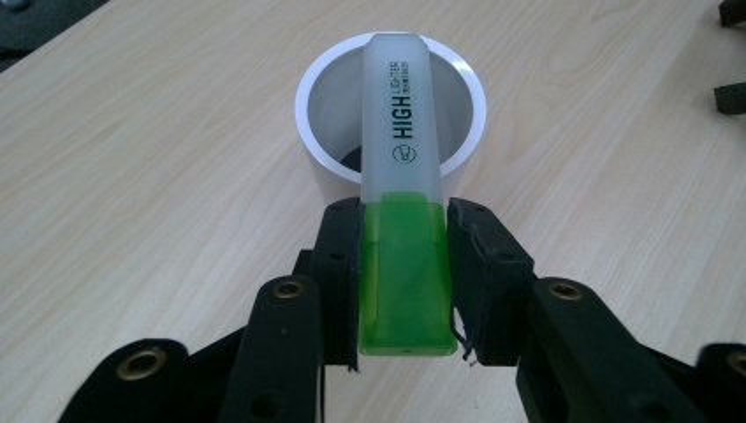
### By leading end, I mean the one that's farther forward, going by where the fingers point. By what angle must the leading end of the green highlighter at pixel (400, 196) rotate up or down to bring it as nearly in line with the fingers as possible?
turn it 44 degrees down

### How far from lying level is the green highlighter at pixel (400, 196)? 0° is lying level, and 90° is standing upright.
5 degrees

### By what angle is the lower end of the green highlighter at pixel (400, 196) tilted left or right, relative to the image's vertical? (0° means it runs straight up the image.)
3 degrees right

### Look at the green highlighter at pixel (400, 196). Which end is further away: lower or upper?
the upper end

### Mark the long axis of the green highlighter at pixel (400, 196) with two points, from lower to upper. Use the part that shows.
(407, 356) and (392, 33)

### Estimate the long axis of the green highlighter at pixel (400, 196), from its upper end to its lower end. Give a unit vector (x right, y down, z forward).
x=0.01, y=0.88, z=-0.47

